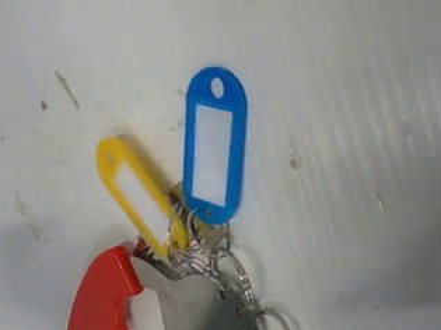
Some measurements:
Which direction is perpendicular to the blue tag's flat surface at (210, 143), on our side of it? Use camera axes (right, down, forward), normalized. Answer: (-0.64, 0.12, -0.76)
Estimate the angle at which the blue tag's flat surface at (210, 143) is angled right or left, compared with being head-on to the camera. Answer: Left by 41 deg.
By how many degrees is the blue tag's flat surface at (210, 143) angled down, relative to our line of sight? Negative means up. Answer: 7
